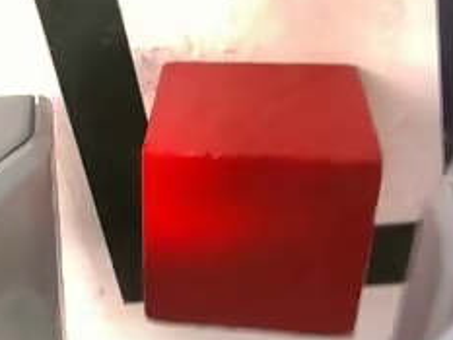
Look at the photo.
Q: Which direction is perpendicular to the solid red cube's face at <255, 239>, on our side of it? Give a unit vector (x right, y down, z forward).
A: (-0.06, 0.43, -0.90)
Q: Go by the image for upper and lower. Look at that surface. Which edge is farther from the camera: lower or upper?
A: the lower edge
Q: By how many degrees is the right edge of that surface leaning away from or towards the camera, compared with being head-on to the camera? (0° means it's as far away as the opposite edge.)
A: towards the camera by 2°
